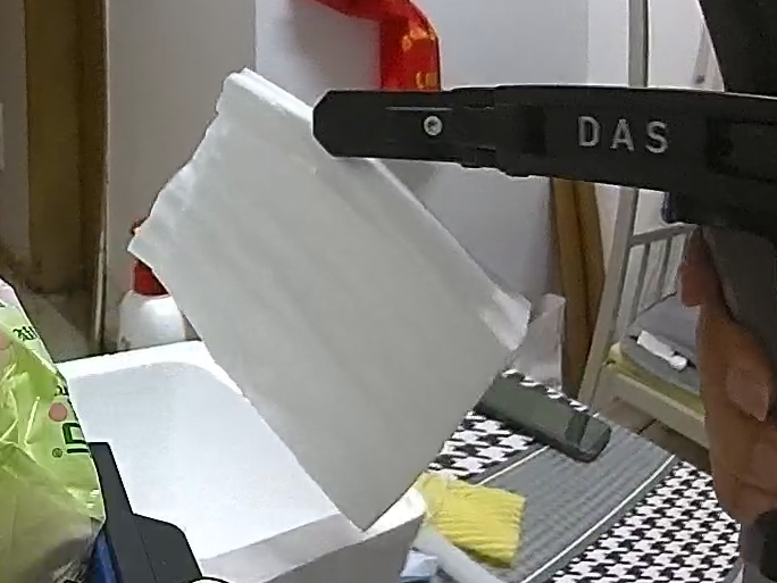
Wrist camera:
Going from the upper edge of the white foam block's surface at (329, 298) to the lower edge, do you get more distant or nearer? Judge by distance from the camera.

more distant

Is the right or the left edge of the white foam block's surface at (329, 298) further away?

left

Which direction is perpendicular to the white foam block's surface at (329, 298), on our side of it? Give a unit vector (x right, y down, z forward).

(-0.31, 0.15, -0.94)

